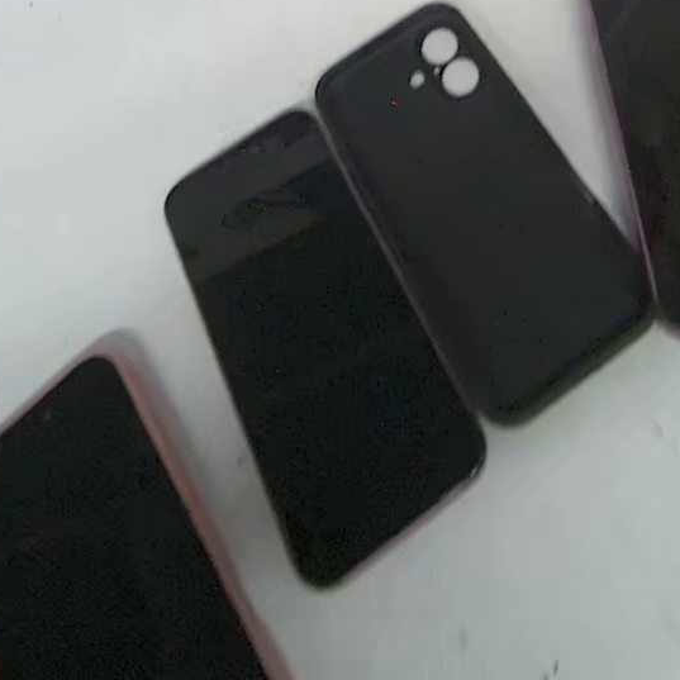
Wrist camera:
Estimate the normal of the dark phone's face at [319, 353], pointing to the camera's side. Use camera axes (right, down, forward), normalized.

[-0.22, -0.26, -0.94]

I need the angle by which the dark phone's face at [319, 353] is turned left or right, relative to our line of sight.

14° left

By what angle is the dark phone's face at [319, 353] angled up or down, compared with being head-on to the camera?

15° up

